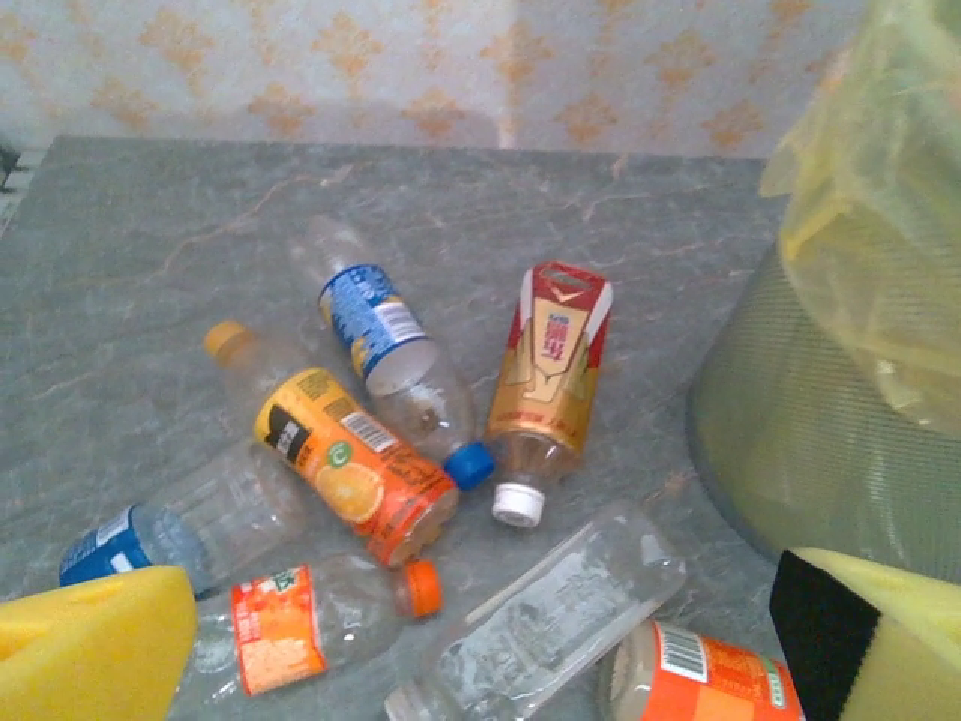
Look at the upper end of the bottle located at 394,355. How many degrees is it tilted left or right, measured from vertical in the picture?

Left by 32 degrees.

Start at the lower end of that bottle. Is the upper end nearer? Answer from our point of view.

No.

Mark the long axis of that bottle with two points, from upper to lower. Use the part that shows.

309,220 and 477,484

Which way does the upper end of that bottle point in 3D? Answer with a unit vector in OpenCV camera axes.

[-0.54, -0.78, 0.33]

